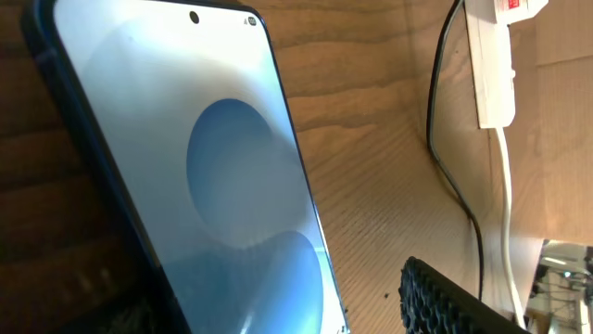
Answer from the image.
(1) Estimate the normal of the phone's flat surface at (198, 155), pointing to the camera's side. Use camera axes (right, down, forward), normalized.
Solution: [0.72, -0.03, -0.69]
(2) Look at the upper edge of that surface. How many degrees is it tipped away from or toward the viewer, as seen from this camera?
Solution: Away by 4°
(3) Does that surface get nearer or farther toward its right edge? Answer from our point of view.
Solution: Farther
